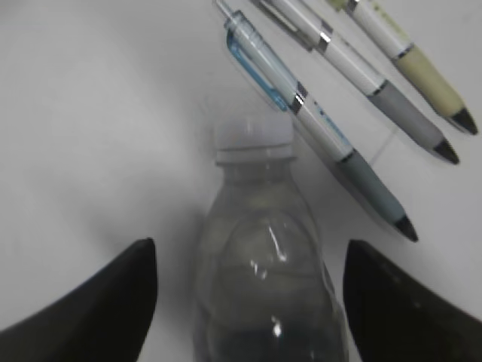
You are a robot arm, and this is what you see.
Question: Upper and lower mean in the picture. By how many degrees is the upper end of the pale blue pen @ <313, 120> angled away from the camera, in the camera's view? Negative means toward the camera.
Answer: -8

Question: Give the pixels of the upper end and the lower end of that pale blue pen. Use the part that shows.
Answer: <212, 2> and <417, 240>

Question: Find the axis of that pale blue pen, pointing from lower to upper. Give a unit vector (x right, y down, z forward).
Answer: (-0.67, -0.74, -0.11)

